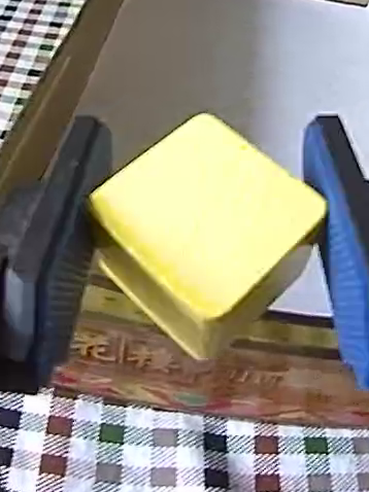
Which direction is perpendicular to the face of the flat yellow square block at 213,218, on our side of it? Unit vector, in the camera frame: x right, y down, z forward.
x=-0.03, y=-0.41, z=-0.91

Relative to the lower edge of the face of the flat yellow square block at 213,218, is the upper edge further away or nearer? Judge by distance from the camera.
further away

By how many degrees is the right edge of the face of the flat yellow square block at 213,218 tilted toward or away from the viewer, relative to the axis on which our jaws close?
1° toward

